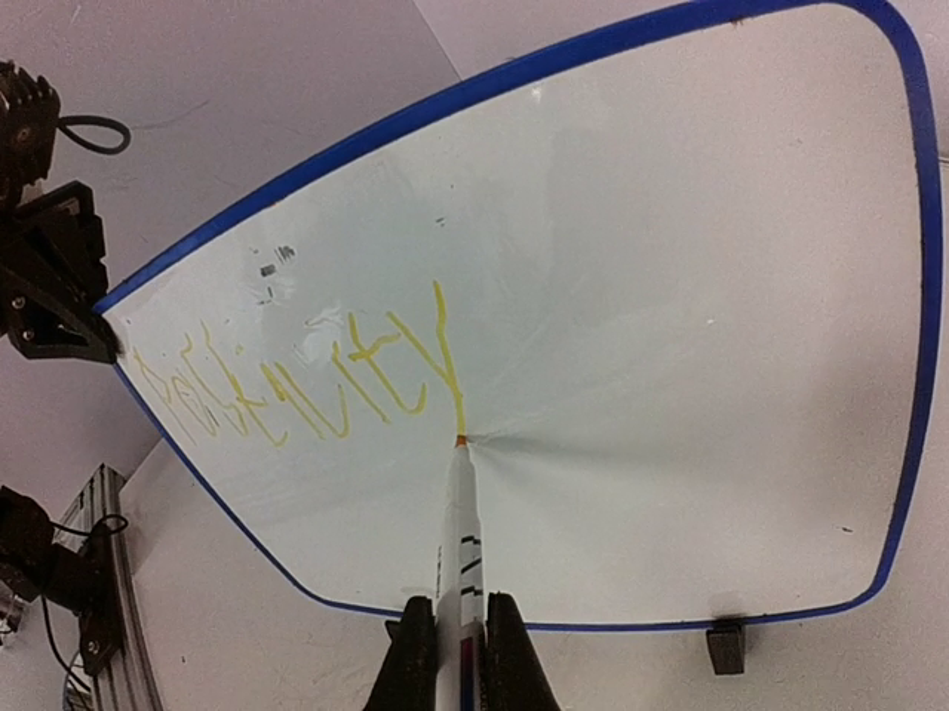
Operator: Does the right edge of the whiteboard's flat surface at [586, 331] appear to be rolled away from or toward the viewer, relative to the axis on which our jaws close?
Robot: Toward
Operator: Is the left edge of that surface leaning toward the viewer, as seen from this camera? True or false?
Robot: False
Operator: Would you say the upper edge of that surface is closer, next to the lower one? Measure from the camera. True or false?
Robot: True
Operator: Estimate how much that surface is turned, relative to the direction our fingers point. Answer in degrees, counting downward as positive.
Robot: 10
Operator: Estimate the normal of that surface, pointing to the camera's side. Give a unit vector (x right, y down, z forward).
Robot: [-0.30, 0.56, -0.77]
